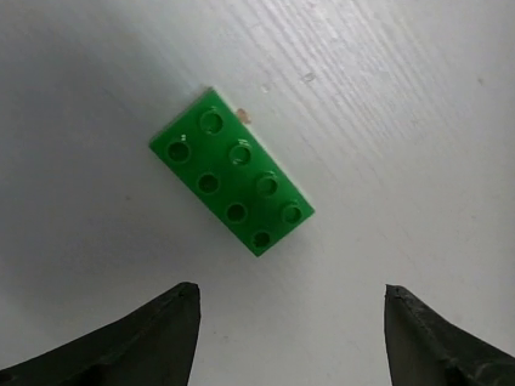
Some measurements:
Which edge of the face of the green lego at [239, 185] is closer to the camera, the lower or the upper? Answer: Upper.
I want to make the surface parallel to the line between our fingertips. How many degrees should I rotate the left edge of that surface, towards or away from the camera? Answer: Turn it 17 degrees away from the camera.
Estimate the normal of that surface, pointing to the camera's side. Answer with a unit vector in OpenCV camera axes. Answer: (0.19, 0.35, -0.92)
